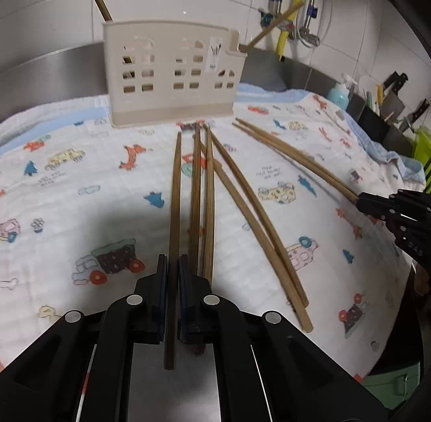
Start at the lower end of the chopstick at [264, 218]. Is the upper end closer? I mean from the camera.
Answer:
No
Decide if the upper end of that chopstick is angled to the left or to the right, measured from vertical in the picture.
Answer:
To the left
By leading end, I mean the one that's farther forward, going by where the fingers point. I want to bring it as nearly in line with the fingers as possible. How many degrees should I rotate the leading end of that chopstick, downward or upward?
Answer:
Turn it downward by 39°
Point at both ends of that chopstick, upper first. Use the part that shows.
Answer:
[210, 134] and [305, 307]
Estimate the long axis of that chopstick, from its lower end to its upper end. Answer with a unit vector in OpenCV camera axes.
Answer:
(-0.37, -0.79, 0.49)
